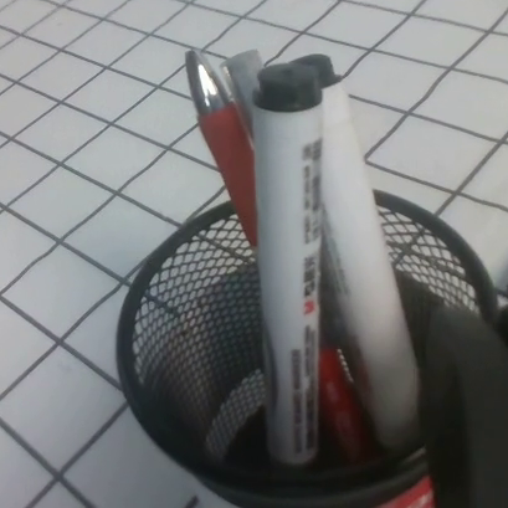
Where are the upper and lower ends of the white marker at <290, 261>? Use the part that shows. <284, 64> and <296, 465>
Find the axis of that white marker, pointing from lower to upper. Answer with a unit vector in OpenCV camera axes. x=-0.04, y=-0.91, z=-0.41
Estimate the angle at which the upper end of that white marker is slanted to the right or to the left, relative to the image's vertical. 2° to the left
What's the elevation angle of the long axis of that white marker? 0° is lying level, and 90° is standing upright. 66°
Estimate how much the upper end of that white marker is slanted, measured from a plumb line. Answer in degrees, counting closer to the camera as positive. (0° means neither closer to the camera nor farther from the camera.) -22
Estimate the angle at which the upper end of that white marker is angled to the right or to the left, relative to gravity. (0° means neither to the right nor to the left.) 10° to the right
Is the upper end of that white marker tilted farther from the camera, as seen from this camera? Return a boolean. false
